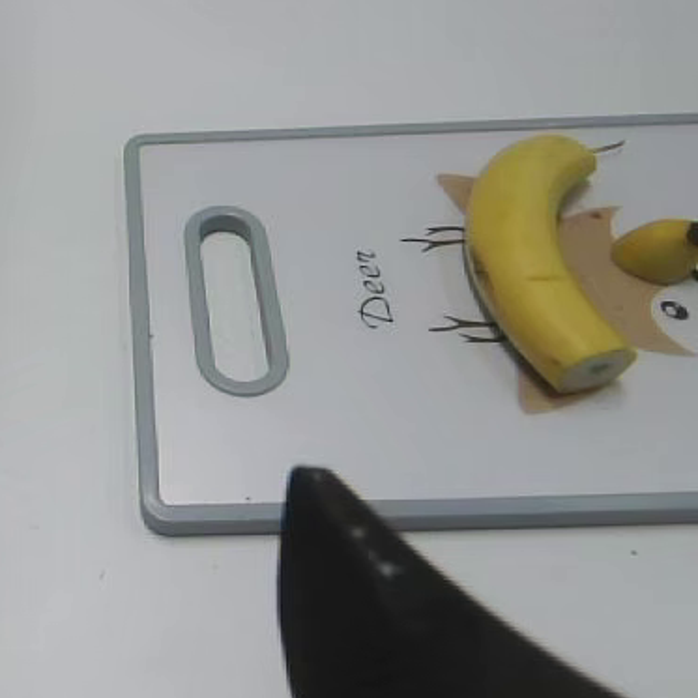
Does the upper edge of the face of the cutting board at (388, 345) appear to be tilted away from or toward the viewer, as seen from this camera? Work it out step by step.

Normal (right, down, forward): (0.17, -0.58, -0.80)
Result: Away

